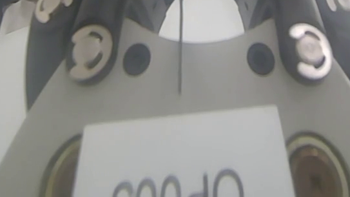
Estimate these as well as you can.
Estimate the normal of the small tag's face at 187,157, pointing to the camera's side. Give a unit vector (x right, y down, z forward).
x=-0.07, y=-0.22, z=-0.97
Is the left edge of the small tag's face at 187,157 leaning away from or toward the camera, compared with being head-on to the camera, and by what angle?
2 degrees away
